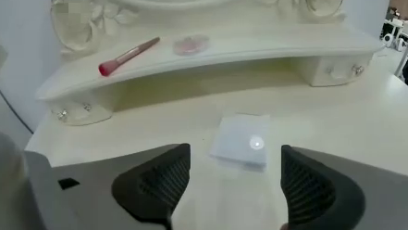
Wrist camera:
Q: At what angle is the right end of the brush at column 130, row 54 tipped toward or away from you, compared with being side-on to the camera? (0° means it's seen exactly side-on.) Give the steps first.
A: Ends: right column 159, row 38; left column 100, row 73
Axis, left to right (right, down, forward): [0.44, -0.72, 0.53]
Result: Away from me by 30 deg
